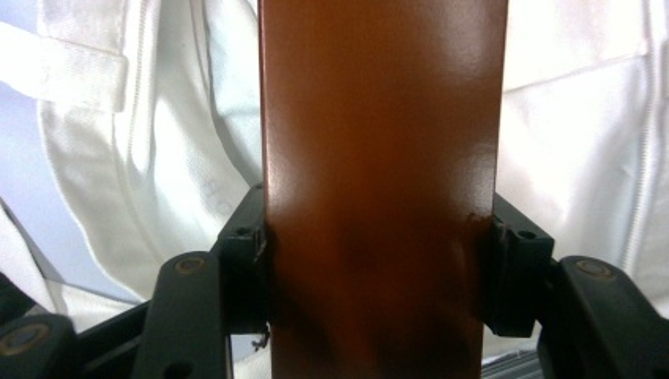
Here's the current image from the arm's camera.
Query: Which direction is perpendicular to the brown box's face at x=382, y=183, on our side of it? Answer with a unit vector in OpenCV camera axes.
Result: x=-0.01, y=0.13, z=-0.99
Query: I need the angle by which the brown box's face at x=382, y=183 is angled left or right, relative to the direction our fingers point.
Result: Left by 1 degree
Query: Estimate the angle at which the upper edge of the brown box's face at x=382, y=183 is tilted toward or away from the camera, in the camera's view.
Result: Toward by 6 degrees
